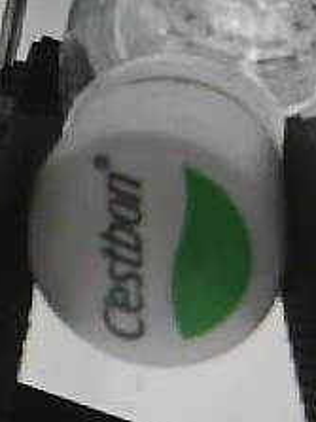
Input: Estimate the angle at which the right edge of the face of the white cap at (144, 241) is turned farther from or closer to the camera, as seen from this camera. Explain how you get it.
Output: Normal (right, down, forward): [-0.14, 0.47, -0.87]
Result: 10 degrees closer.
